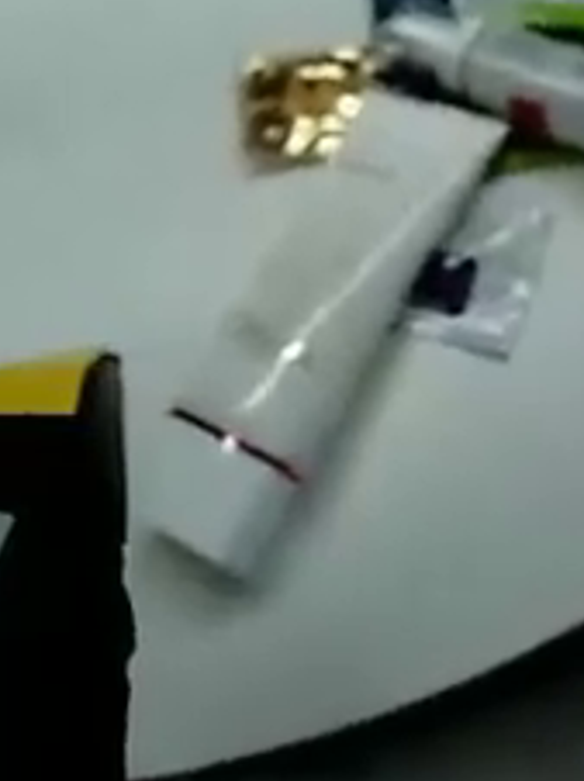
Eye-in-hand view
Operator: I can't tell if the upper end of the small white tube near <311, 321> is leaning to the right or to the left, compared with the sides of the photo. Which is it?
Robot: To the right.
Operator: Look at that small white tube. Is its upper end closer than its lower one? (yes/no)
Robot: No.
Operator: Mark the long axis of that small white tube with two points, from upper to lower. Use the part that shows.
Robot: <440, 90> and <188, 549>
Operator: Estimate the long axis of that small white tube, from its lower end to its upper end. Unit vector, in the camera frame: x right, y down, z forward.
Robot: [0.44, -0.83, 0.35]
